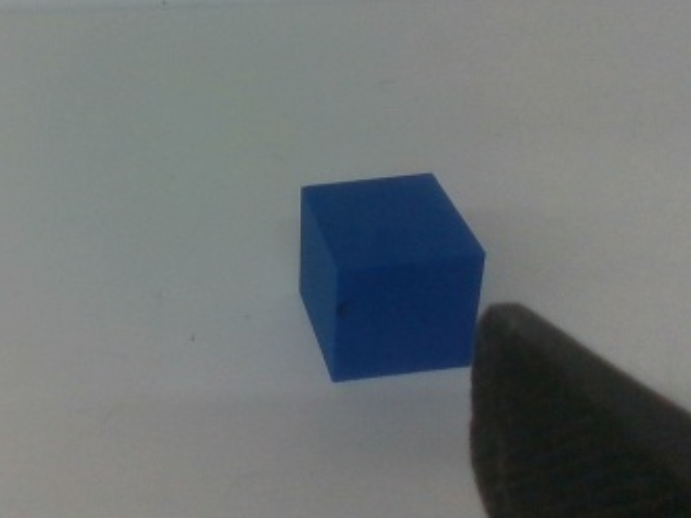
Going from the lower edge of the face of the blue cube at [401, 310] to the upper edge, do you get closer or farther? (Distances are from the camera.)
closer
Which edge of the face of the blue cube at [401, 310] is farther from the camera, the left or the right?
the right edge
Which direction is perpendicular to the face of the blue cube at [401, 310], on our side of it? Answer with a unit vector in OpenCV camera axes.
x=0.22, y=0.65, z=-0.73
